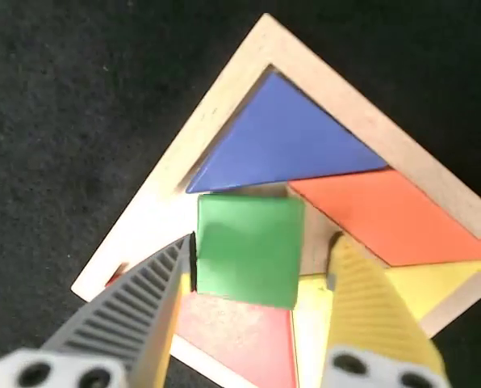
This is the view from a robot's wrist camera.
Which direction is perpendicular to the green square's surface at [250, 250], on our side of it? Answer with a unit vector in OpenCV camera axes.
[-0.09, 0.18, -0.98]
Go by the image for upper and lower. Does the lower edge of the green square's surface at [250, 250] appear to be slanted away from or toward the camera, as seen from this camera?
away
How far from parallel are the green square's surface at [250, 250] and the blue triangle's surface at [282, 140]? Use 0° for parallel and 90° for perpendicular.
10°
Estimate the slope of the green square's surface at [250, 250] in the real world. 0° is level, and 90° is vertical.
7°
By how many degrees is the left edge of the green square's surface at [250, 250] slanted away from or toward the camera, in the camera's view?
away by 4°
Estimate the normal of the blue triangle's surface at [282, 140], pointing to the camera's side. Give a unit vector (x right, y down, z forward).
[-0.03, 0.33, -0.94]
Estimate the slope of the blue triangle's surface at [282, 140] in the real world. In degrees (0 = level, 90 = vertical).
3°
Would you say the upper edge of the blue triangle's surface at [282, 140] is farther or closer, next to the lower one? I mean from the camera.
closer
